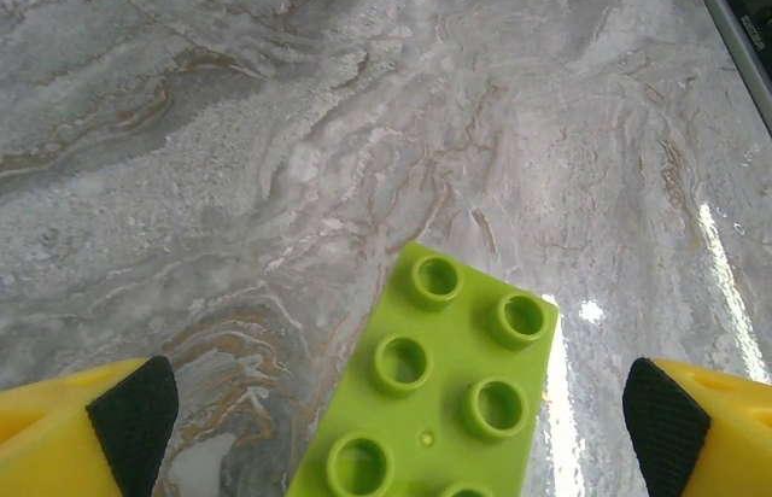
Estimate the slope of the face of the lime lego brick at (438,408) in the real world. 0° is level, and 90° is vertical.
3 degrees

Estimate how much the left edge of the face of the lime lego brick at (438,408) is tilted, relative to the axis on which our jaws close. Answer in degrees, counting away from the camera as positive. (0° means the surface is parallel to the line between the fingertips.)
-10

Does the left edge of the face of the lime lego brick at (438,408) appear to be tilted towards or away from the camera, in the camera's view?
towards the camera

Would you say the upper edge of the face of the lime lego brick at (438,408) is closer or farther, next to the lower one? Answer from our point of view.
farther

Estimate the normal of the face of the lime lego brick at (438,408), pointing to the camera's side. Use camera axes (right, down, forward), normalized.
x=0.15, y=-0.53, z=-0.83

